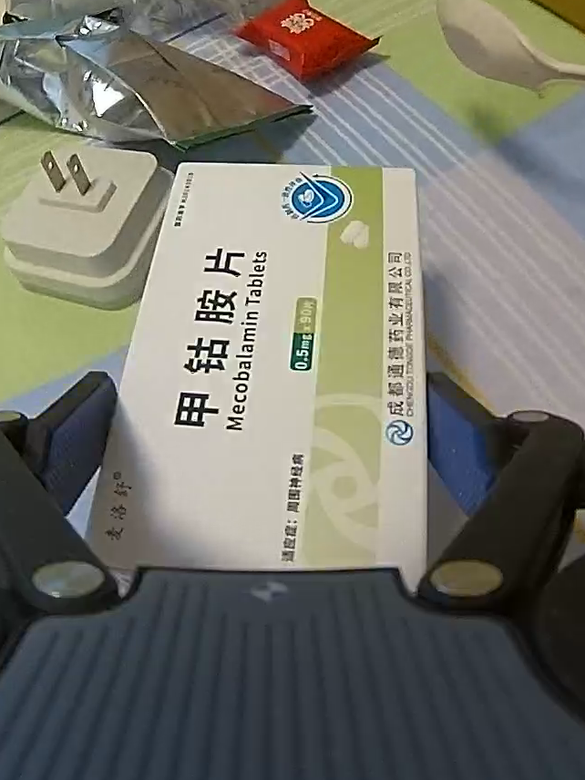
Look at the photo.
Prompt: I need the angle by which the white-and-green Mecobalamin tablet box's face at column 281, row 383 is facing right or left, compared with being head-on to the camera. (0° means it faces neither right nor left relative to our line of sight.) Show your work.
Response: Normal (right, down, forward): [-0.05, -0.47, -0.88]
Result: Left by 4 deg

